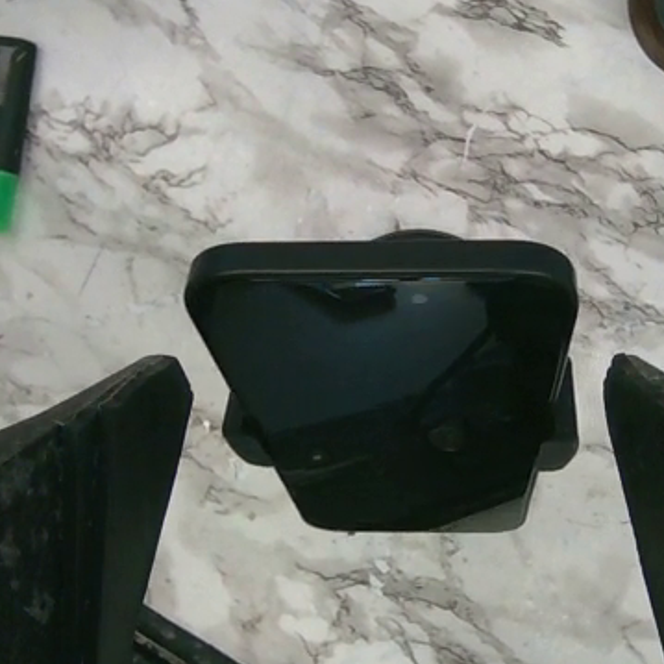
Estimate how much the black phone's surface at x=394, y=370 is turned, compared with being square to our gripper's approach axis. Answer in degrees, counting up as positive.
-4

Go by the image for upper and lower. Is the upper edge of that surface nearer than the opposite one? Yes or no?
Yes

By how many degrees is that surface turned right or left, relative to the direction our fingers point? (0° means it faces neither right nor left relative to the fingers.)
Left by 2 degrees

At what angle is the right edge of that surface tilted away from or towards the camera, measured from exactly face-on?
Towards the camera by 5 degrees

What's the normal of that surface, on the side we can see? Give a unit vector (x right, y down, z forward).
x=-0.09, y=0.85, z=-0.52

